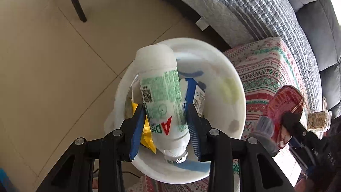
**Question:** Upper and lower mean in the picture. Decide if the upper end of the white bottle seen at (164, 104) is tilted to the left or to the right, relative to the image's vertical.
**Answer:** left

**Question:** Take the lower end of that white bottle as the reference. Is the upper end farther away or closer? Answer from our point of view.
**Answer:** closer

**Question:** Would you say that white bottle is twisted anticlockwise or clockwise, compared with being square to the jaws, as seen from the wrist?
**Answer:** anticlockwise

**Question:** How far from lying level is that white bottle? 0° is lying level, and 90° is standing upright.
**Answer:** 7°

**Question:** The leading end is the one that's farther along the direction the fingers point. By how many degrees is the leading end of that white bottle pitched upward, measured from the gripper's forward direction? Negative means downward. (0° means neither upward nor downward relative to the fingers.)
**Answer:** 72

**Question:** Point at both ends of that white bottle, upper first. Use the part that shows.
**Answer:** (152, 45) and (177, 163)

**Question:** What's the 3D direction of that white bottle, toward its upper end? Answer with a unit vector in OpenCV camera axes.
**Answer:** (-0.20, -0.97, -0.13)

